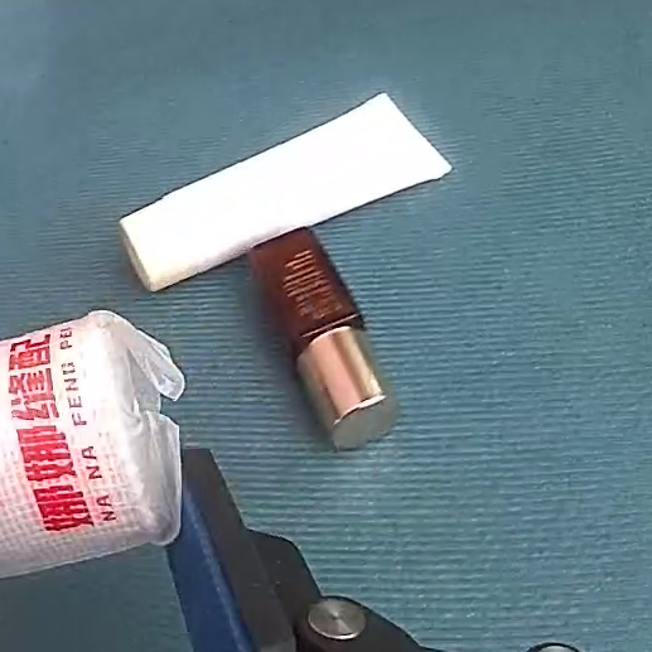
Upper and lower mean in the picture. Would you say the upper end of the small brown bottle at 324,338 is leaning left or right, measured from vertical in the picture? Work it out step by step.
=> Ends: upper 278,235; lower 367,442
Result: left
